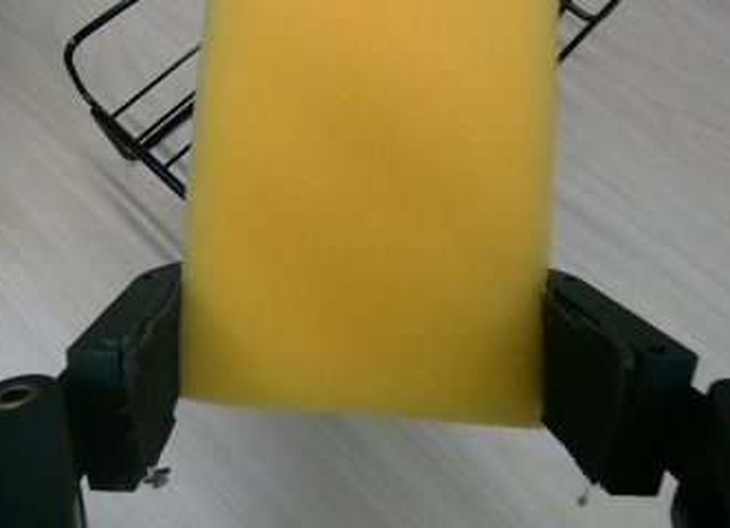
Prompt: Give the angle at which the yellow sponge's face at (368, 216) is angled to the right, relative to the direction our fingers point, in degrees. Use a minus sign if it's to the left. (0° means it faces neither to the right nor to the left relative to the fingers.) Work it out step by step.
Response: Normal (right, down, forward): x=0.06, y=-0.02, z=-1.00
Fingers: x=-0.11, y=-0.31, z=0.94
Result: -4

